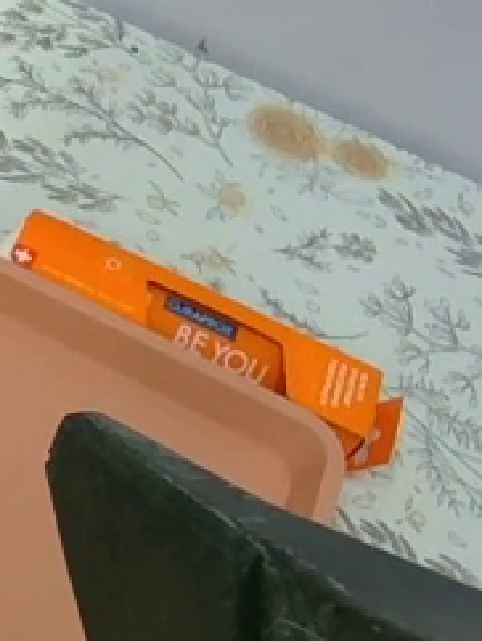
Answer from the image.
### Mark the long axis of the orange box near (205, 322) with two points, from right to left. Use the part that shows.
(411, 425) and (20, 231)

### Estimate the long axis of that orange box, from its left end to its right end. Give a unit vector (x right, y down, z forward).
(0.86, 0.46, 0.22)

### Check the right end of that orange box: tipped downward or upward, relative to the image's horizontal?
Down.

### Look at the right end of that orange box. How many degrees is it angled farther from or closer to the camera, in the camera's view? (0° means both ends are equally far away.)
12 degrees farther.

